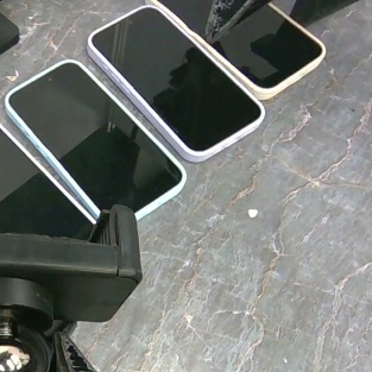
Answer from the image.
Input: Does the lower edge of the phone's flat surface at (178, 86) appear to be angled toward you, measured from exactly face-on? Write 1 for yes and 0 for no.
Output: 1
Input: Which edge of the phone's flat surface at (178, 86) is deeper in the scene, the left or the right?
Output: the right edge
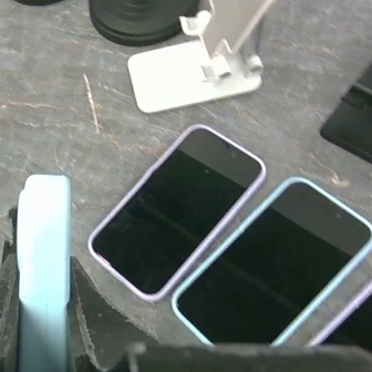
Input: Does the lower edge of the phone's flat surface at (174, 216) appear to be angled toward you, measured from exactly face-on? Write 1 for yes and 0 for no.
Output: 1
